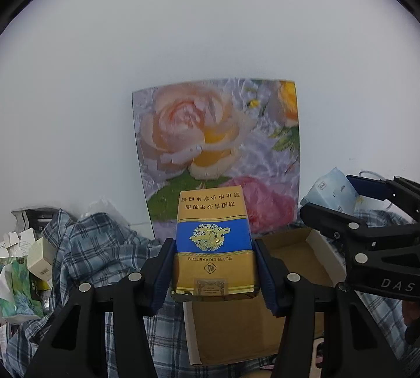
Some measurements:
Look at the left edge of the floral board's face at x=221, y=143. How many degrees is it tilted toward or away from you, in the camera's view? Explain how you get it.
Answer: Normal (right, down, forward): [0.04, 0.27, -0.96]
Result: 6 degrees toward
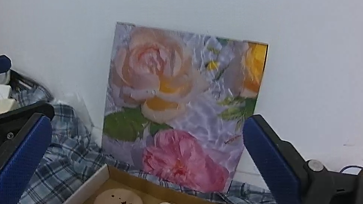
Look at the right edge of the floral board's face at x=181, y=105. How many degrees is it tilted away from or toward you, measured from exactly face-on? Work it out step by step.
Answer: Normal (right, down, forward): [-0.34, 0.19, -0.92]
Result: 21 degrees toward
